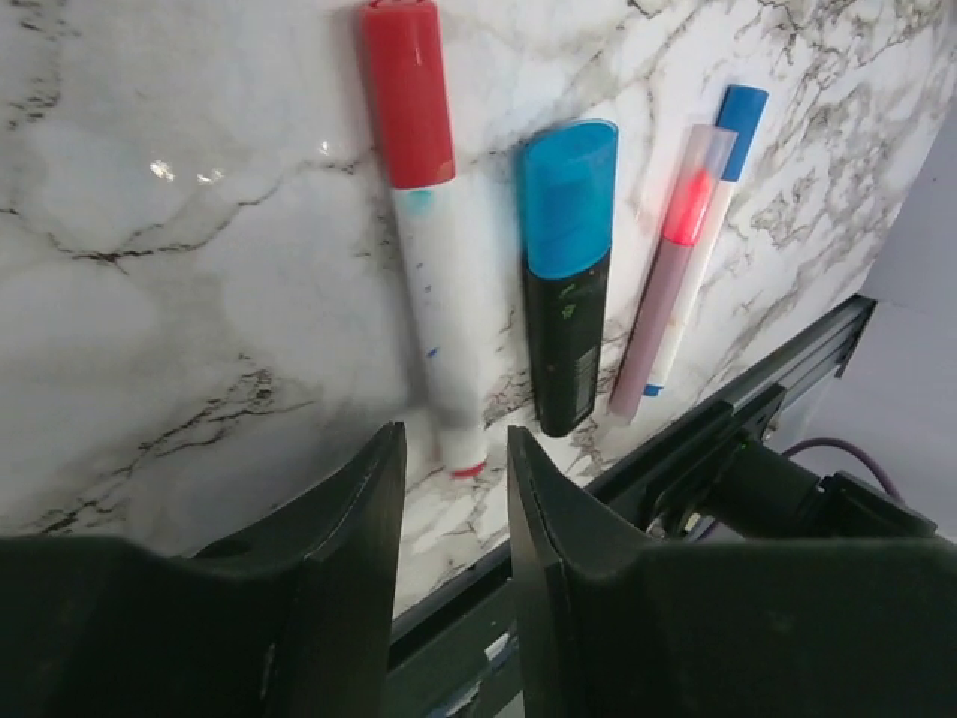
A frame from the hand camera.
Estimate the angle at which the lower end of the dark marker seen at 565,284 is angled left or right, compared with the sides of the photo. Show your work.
Ends: lower 560,437; upper 570,120
Result: Left by 2 degrees
